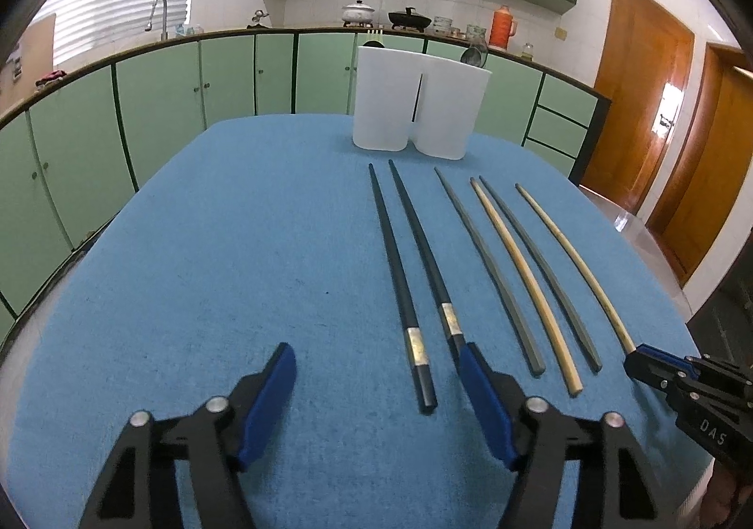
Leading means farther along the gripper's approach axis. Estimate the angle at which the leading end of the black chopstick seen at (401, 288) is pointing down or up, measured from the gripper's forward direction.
Up by 30°.
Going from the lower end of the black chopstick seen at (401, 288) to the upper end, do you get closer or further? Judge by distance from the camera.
Further.
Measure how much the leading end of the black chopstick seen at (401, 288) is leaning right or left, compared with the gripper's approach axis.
Left by 8°.
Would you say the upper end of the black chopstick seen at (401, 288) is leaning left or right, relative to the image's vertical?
Left.
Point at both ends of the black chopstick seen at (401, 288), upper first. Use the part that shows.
(370, 163) and (430, 413)
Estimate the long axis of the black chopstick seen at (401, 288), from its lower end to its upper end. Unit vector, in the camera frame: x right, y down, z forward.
(-0.12, -0.67, 0.73)
